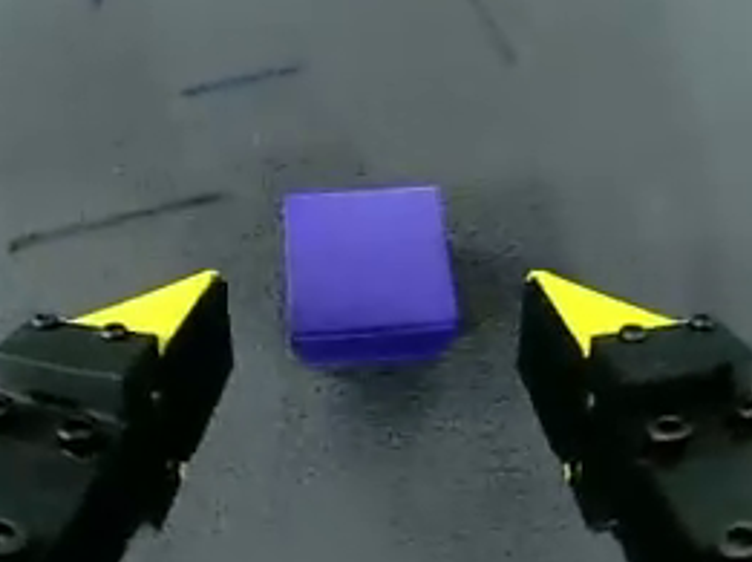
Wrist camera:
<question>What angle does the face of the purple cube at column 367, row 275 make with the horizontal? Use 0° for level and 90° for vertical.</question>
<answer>2°.</answer>
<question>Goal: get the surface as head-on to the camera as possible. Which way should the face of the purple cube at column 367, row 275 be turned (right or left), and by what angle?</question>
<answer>Turn it left by 1°.</answer>
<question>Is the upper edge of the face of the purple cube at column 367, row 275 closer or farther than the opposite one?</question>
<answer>Farther.</answer>
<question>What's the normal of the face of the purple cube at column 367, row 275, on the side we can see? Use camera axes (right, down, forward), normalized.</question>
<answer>x=0.03, y=-0.27, z=-0.96</answer>
